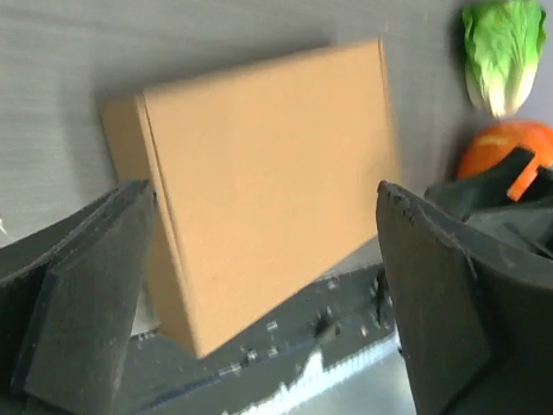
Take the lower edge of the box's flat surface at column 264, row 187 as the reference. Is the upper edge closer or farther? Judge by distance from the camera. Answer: closer
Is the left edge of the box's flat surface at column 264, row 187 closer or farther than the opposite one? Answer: closer
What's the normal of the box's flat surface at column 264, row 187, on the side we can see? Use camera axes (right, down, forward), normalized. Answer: [0.69, 0.14, -0.71]
